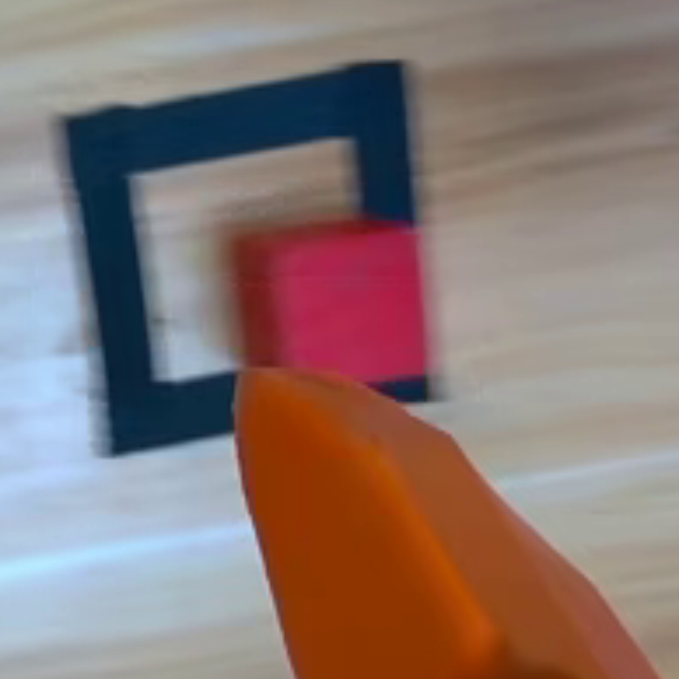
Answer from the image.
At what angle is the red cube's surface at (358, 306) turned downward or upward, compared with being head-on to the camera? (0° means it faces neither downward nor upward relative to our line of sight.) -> Down by 10 degrees
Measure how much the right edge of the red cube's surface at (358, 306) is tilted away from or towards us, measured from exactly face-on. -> Away by 23 degrees
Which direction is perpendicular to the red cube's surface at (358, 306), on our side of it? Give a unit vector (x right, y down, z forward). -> (0.37, 0.18, -0.91)
